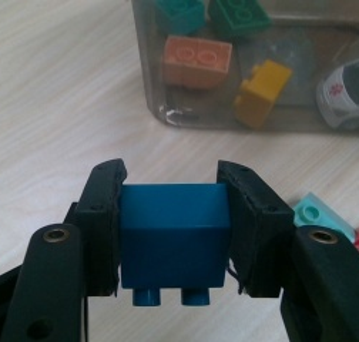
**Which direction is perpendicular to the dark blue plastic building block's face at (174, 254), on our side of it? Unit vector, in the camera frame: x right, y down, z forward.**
x=0.11, y=0.34, z=-0.93

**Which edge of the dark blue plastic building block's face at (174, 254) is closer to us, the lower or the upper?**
The upper edge.

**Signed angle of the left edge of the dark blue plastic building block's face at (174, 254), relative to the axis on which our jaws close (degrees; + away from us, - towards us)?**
0

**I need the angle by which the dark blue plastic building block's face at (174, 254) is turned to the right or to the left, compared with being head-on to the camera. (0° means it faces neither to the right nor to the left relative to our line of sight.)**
6 deg to the right.

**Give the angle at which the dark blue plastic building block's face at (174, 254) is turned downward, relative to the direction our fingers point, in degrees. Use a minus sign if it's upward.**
2

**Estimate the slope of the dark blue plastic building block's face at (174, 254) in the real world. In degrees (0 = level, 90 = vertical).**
47 deg.

